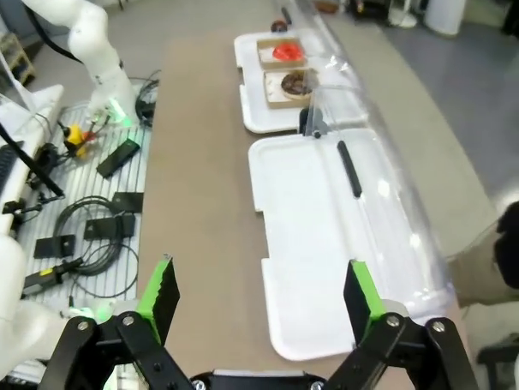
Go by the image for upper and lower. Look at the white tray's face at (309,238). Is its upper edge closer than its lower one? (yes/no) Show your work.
Normal (right, down, forward): [-0.05, -0.54, -0.84]
Result: No.
